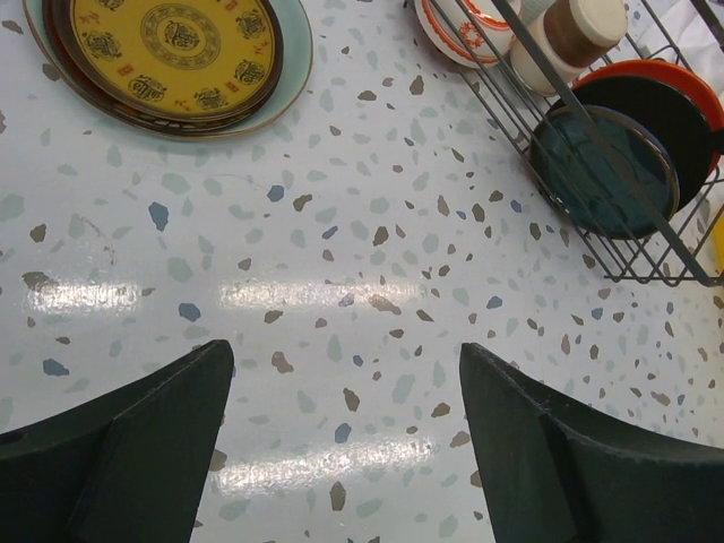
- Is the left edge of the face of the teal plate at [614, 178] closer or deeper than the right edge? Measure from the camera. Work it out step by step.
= Normal (right, down, forward): (-0.74, 0.64, -0.21)
Result: Deeper
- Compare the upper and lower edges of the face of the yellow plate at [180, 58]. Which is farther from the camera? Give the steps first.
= Normal (right, down, forward): (0.37, -0.22, -0.90)
Result: The upper edge
